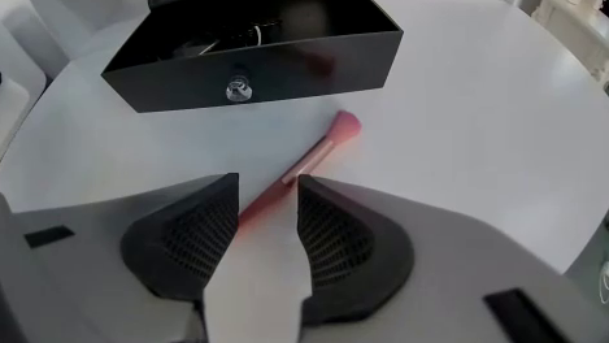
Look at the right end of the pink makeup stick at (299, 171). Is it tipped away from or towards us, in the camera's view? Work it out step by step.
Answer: Ends: right (354, 116); left (237, 223)
Axis, left to right (right, down, forward): (0.72, -0.67, 0.17)
Result: Away
